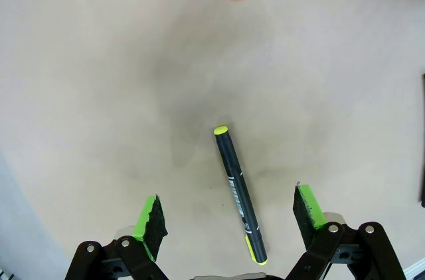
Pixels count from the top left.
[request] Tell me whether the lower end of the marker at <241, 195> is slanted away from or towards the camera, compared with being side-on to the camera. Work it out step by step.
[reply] Ends: lower <262, 265>; upper <220, 126>
Axis, upper to lower (right, down, forward): (0.29, 0.90, 0.34)
Result: away
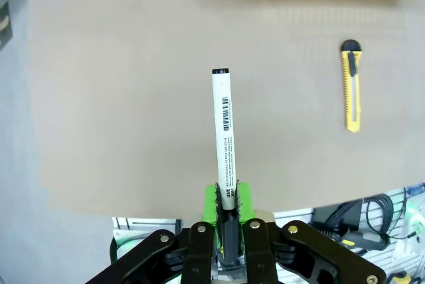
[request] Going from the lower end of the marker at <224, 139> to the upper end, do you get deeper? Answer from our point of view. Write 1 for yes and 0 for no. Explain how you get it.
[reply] Ends: upper <220, 68>; lower <228, 209>
Axis, lower to upper (right, down, forward): (-0.07, -0.96, -0.25)
Result: 0
